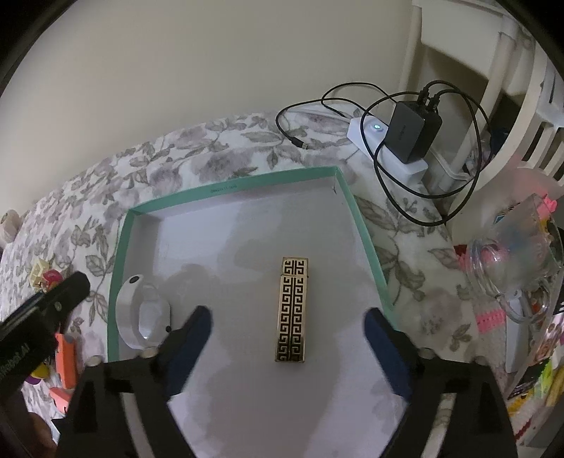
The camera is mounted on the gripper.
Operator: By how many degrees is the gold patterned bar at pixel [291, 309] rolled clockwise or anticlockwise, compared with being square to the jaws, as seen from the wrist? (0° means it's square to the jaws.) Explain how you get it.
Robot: Ends: upper [294, 257]; lower [288, 361]
Axis, lower to upper (right, down, forward): (0.06, -0.84, 0.53)
Fingers: (0.01, -0.17, 0.99)
Result: Clockwise by 4°
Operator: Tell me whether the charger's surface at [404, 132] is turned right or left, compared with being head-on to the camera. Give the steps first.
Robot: Normal (right, down, forward): (-0.88, 0.43, -0.18)
Result: Left
